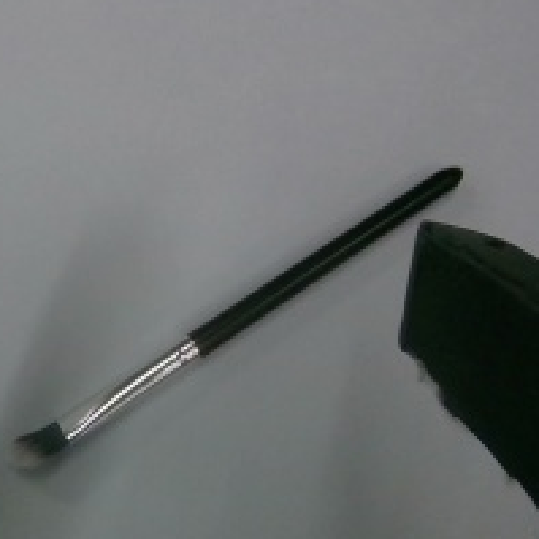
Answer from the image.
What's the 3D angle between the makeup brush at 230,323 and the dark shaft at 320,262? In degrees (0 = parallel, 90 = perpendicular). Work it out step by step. Ends: right 460,170; left 14,465
Axis, left to right (right, down, forward): [0.77, -0.52, 0.38]
Other ends: right 459,169; left 196,345
Other axis, left to right: [0.75, -0.51, 0.42]
Result: 2 degrees.
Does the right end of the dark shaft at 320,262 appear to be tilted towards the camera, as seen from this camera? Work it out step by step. Ends: right 459,169; left 196,345
Axis, left to right (right, down, forward): [0.75, -0.51, 0.42]
Result: No.
